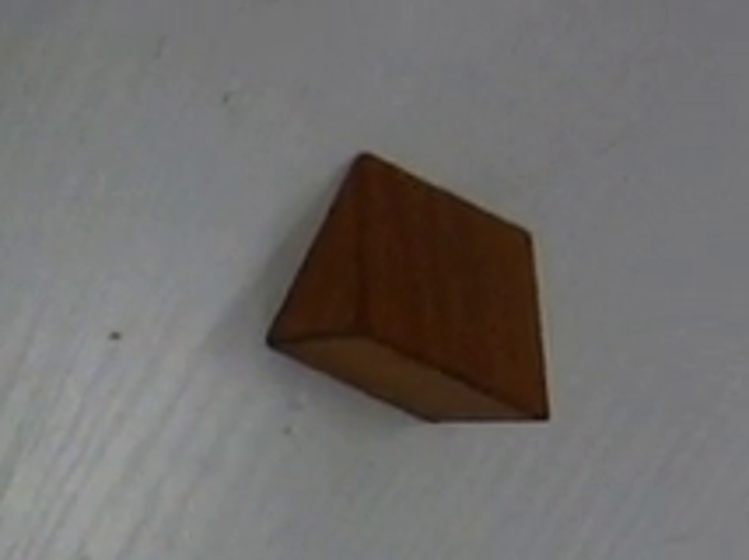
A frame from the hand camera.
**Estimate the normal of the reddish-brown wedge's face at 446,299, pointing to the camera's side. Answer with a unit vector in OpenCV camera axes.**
x=0.57, y=-0.53, z=-0.63

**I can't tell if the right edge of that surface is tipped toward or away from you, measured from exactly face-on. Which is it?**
away from me

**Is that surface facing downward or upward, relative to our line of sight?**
upward

